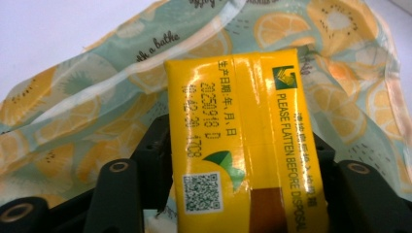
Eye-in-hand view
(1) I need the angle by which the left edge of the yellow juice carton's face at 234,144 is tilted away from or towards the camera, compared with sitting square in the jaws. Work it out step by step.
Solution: Normal (right, down, forward): x=0.02, y=-0.11, z=-0.99
Line between the fingertips: x=1.00, y=0.00, z=0.00
Result: Towards the camera by 1 degree.
